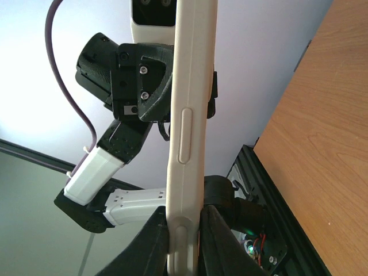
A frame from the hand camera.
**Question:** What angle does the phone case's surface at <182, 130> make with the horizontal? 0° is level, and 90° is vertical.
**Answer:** 89 degrees

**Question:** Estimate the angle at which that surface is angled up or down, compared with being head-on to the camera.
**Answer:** Down by 4 degrees

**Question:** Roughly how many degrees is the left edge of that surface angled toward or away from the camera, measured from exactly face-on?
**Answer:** Toward by 1 degree

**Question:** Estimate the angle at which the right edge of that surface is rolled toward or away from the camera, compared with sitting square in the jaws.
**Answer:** Away by 3 degrees

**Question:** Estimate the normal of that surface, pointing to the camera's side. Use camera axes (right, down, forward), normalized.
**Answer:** x=0.03, y=0.10, z=-0.99

